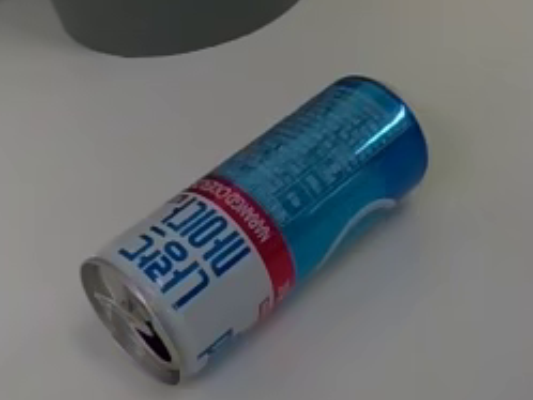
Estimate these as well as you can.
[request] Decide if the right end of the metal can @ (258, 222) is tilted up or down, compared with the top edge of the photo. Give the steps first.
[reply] Ends: right (404, 102); left (116, 339)
Result: up
